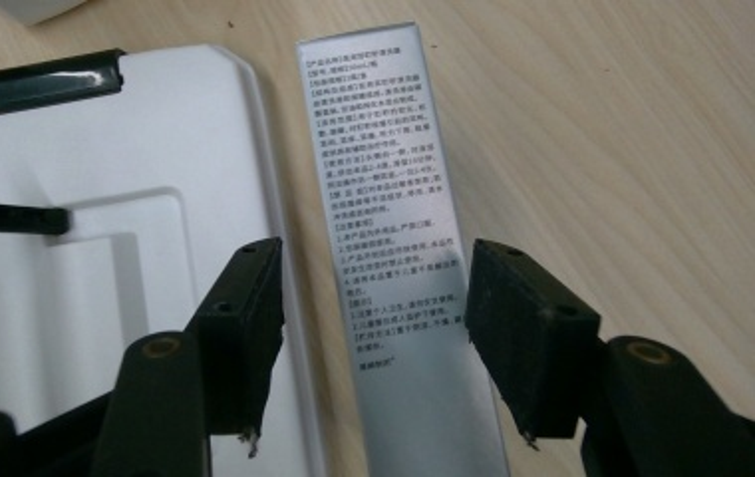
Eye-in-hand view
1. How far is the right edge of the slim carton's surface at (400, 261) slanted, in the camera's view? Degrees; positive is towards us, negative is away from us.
-8
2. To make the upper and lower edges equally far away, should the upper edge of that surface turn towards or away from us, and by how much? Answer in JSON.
{"turn": "towards", "degrees": 3}
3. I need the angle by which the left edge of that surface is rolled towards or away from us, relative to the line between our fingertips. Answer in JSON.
{"direction": "away", "degrees": 2}
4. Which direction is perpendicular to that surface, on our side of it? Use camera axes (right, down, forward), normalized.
(0.08, -0.11, -0.99)
